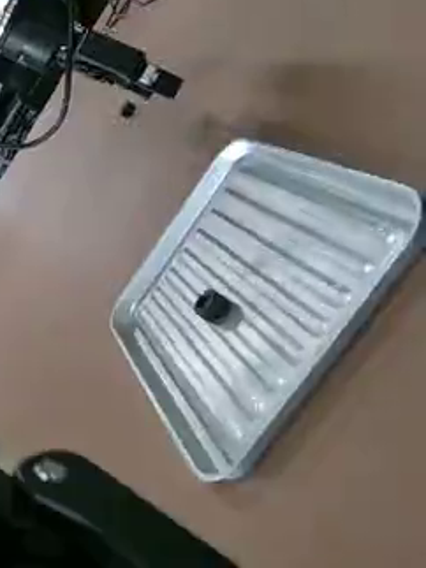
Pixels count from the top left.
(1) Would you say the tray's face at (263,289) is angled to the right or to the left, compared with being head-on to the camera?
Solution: to the left
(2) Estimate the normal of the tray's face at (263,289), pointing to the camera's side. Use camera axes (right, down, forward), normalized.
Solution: (-0.77, -0.46, -0.44)
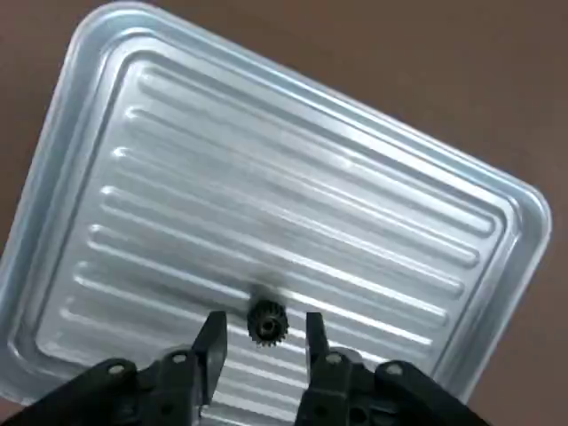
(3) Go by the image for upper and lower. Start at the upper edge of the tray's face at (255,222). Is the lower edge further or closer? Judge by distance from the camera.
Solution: further
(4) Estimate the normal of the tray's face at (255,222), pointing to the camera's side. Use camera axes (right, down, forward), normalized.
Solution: (0.13, 0.17, -0.98)
